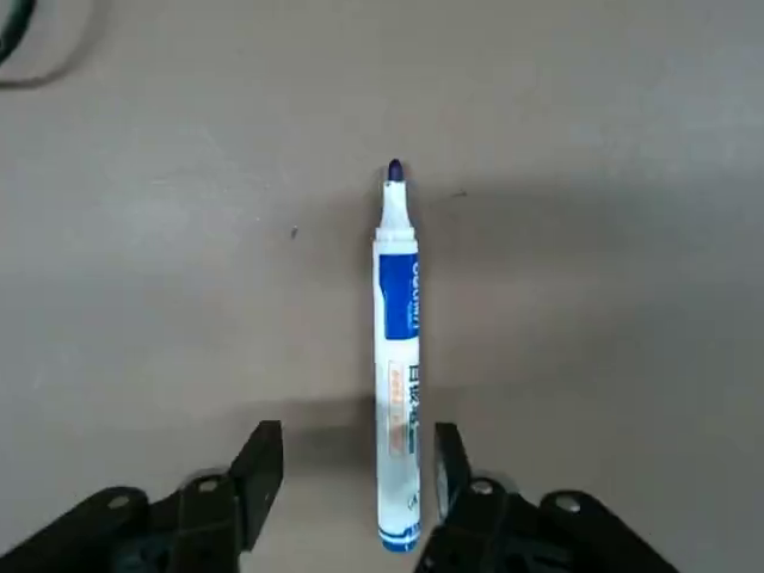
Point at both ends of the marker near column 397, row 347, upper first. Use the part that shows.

column 393, row 160 and column 400, row 552

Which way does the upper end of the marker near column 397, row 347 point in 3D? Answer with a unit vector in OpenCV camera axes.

(-0.02, -1.00, -0.09)

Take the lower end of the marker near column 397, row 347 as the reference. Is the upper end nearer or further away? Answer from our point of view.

nearer

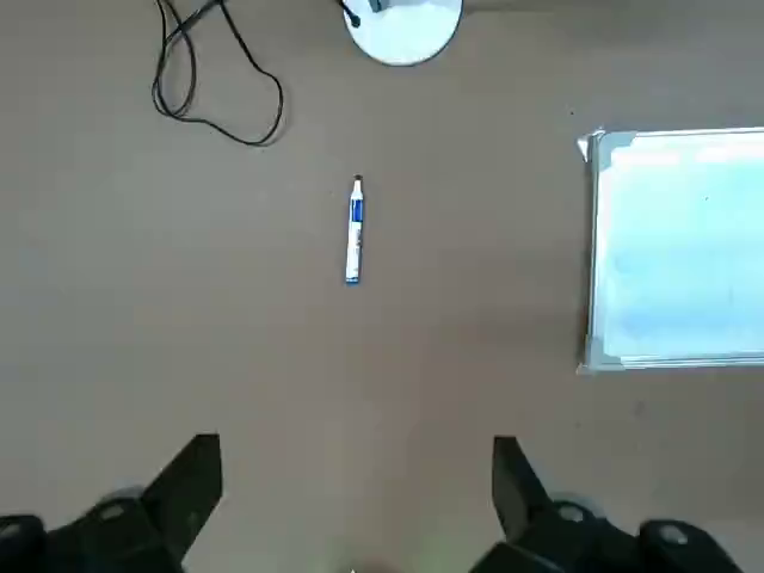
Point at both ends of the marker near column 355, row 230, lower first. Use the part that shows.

column 352, row 283 and column 358, row 175

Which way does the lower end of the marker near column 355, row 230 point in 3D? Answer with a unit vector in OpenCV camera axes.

(-0.07, 0.98, 0.16)

